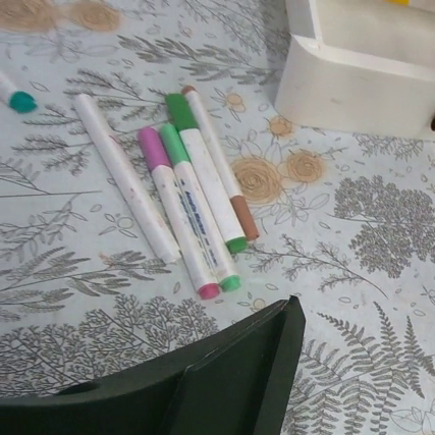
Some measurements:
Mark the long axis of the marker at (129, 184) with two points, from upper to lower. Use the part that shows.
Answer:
(78, 94) and (172, 262)
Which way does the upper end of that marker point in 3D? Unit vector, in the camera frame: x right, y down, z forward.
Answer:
[-0.43, -0.82, 0.37]
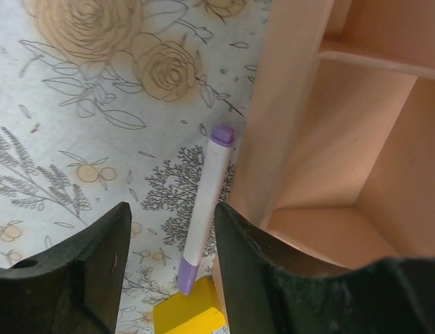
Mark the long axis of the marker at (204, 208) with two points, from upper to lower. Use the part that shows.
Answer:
(226, 126) and (181, 293)
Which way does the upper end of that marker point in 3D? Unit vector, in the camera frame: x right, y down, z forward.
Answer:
[0.23, -0.86, -0.46]
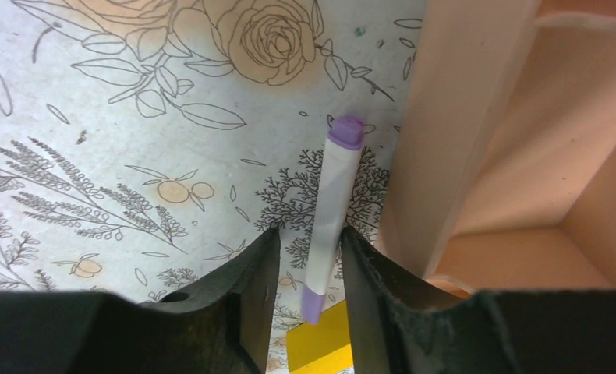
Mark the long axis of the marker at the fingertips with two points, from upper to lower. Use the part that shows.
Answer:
(348, 117) and (308, 323)
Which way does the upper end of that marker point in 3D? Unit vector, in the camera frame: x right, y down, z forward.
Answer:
[0.10, -0.77, -0.63]
